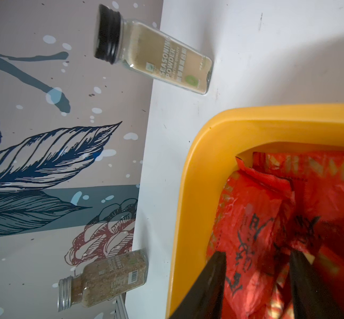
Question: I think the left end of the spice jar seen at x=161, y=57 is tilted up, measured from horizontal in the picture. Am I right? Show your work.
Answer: Ends: left x=95, y=30; right x=210, y=78
Result: Yes.

